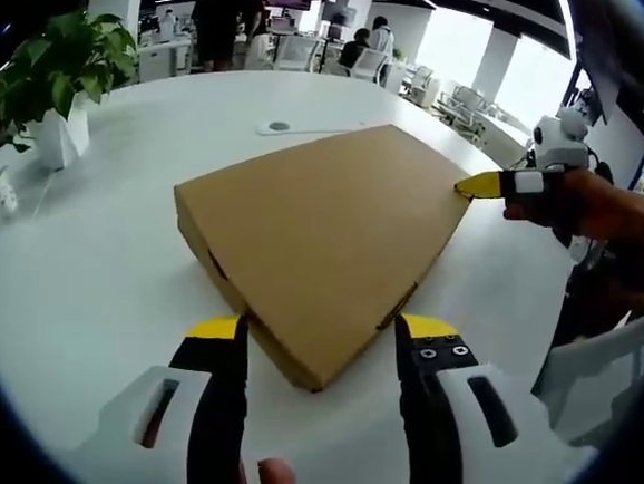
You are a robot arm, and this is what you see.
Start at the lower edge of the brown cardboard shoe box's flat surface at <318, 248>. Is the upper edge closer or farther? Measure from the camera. Farther.
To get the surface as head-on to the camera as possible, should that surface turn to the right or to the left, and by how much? Turn it 15 degrees left.
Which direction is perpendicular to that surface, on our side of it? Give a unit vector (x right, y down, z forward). [0.22, -0.59, -0.78]
